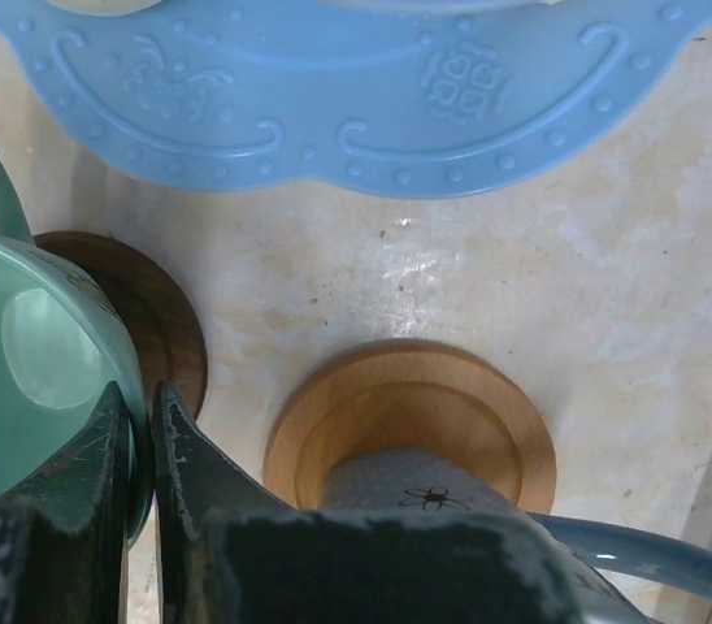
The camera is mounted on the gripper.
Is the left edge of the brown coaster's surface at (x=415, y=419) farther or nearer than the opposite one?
Nearer
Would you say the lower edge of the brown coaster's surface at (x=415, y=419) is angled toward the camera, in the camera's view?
No
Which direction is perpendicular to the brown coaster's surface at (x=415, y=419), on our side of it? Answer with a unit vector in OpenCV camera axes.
(0.17, 0.20, -0.96)
